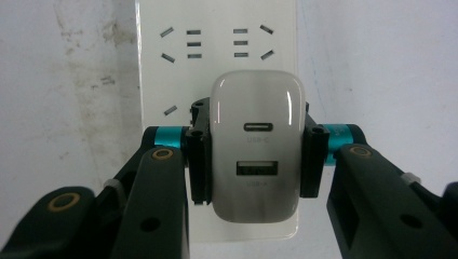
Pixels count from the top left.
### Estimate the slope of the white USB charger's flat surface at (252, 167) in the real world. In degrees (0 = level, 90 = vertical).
6°

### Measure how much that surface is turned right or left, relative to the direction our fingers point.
2° left

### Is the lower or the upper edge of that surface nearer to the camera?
the upper edge

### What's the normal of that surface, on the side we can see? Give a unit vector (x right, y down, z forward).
x=-0.04, y=0.16, z=-0.99

